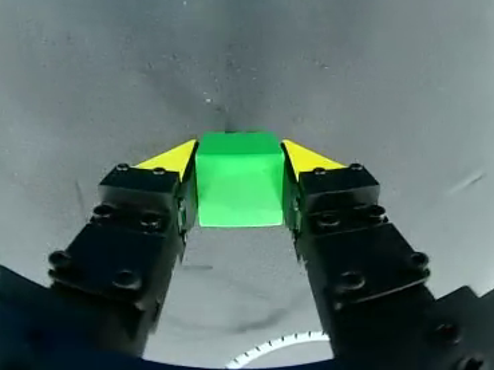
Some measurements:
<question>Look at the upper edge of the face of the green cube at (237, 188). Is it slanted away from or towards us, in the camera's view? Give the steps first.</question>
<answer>Normal (right, down, forward): x=0.07, y=0.42, z=-0.90
Result: towards</answer>
